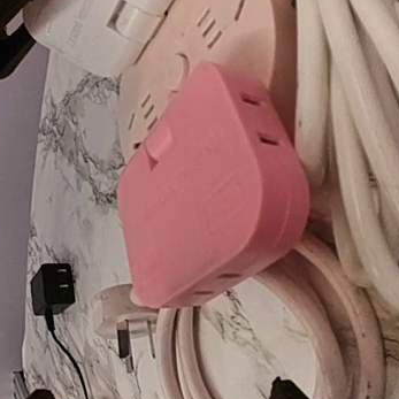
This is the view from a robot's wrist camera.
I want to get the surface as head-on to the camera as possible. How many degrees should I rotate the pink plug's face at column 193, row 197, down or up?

turn it down by 8 degrees

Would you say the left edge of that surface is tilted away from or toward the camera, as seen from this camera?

away

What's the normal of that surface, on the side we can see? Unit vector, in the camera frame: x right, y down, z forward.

(-0.79, -0.08, -0.61)

